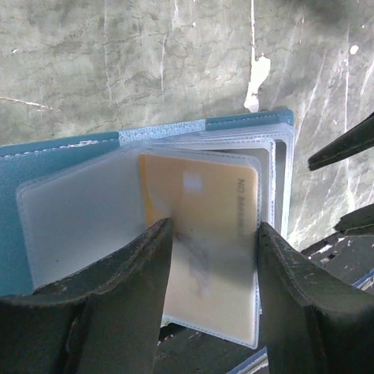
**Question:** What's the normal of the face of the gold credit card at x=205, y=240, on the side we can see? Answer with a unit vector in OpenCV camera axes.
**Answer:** x=-0.51, y=0.31, z=-0.80

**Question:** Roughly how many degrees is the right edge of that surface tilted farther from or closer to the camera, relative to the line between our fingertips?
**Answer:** 24 degrees closer to the camera

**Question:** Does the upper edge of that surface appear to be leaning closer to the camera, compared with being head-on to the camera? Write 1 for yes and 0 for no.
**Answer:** 1

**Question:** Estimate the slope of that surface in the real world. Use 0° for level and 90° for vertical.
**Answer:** 61 degrees

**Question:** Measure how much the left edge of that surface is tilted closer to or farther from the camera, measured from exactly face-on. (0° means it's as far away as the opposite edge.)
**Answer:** 31 degrees farther from the camera

